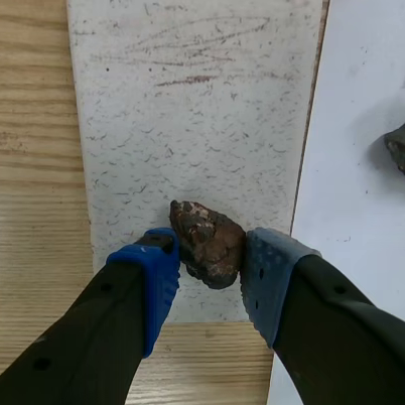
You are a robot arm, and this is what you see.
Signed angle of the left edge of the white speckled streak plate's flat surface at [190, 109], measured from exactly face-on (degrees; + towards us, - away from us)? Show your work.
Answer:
Normal (right, down, forward): x=0.08, y=0.35, z=-0.93
Result: 3
